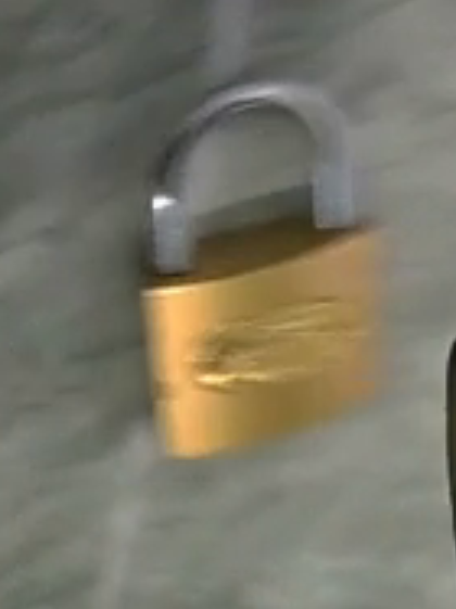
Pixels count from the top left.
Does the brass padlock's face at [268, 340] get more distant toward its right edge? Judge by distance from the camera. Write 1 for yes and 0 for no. 1
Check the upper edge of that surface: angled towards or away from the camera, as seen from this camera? Towards.
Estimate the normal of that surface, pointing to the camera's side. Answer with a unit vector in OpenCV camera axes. (0.40, 0.43, -0.81)
